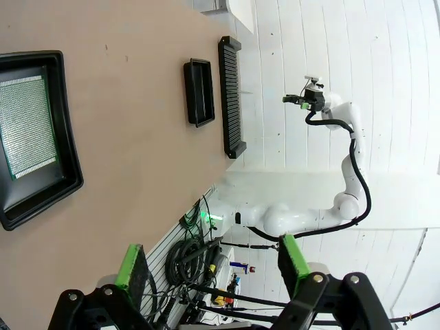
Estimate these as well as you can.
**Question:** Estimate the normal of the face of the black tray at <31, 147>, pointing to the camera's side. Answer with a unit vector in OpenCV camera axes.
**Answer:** x=0.94, y=0.03, z=-0.34

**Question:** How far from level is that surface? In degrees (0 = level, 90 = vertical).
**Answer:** 0°

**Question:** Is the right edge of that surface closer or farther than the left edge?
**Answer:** Farther

